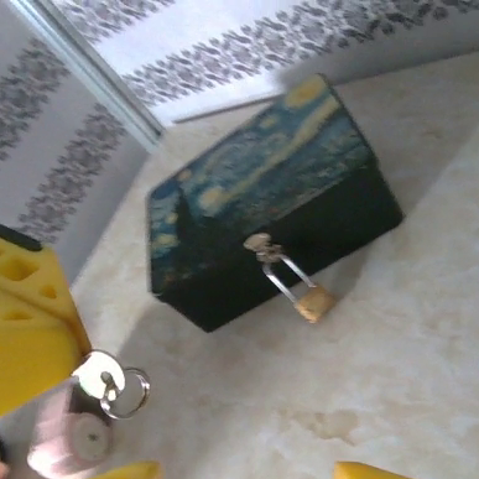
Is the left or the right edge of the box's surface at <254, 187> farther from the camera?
Left.

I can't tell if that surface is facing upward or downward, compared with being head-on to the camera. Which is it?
Up.

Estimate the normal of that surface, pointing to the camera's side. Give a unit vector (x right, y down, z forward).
x=-0.56, y=-0.57, z=-0.60

